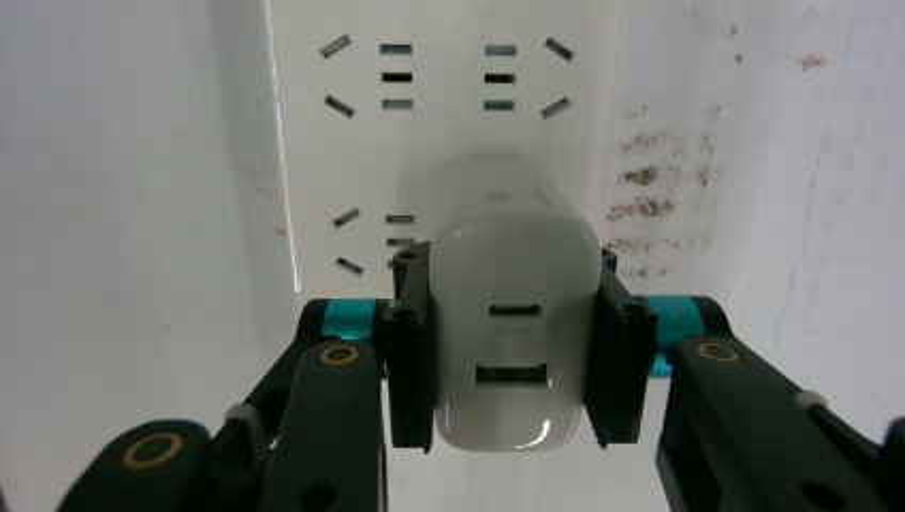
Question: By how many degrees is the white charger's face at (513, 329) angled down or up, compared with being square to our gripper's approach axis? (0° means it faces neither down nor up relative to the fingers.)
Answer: 1 degree down

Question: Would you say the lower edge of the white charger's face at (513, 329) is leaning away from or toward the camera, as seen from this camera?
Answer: Away

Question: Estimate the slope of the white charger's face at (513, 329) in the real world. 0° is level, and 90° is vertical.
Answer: 1 degree

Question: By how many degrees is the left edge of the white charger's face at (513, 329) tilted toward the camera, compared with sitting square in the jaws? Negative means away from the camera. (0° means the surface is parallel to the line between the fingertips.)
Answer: 1

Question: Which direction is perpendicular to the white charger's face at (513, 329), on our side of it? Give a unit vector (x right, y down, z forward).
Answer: x=0.03, y=0.33, z=-0.94

